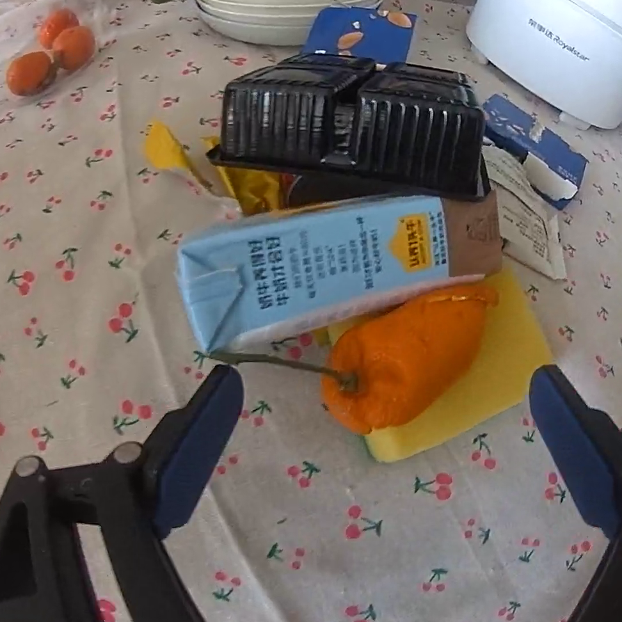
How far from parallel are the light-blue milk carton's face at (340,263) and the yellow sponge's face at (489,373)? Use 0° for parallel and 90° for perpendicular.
21 deg
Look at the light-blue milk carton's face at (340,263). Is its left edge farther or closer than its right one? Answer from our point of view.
Closer
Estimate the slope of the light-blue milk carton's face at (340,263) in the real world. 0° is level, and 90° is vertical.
32 deg
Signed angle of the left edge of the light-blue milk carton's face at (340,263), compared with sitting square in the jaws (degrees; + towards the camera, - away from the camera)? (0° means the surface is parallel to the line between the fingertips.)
27
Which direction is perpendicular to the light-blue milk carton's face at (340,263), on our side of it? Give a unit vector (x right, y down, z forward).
x=0.30, y=0.11, z=-0.95
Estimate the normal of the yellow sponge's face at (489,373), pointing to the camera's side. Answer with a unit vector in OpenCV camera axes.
x=0.19, y=-0.24, z=-0.95
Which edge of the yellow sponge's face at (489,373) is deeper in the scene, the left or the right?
Right
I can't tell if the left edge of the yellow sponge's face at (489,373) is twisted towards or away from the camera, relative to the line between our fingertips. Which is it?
Towards
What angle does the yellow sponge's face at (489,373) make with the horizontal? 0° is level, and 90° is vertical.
11 deg
